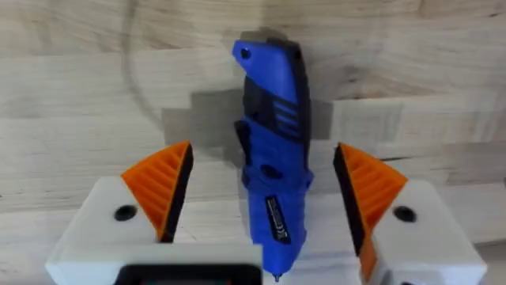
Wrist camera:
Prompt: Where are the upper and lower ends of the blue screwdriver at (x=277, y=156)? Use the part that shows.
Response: (x=277, y=38) and (x=277, y=281)

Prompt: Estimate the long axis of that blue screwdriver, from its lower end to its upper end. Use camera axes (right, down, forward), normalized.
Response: [-0.03, -0.92, -0.40]

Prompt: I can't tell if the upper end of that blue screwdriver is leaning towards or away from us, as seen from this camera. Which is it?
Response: Towards us

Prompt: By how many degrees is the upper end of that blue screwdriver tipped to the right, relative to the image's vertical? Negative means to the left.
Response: 0

